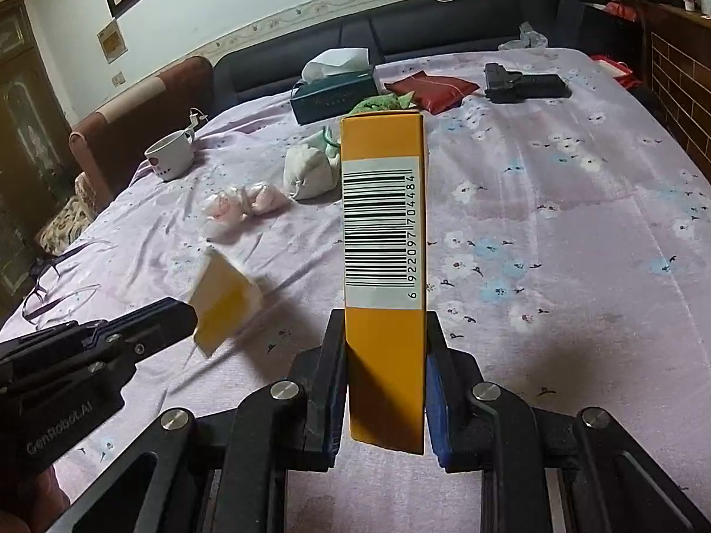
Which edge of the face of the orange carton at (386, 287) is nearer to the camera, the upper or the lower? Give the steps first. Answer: Normal (right, down, forward): (-0.30, 0.09, -0.95)
Result: Upper.
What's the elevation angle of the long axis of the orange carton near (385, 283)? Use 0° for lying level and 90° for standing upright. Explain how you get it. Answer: Ends: upper (384, 111); lower (384, 454)
Axis, lower to upper (right, down, forward): (0.00, -1.00, -0.09)
Up: (-0.29, -0.70, -0.66)
Result: 49°.
